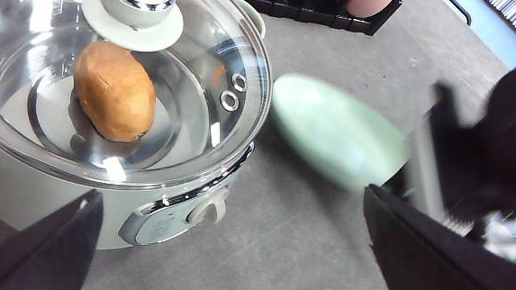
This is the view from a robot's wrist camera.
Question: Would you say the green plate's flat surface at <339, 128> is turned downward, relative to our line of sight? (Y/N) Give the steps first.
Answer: Normal (right, down, forward): (0.43, -0.49, -0.76)
Result: N

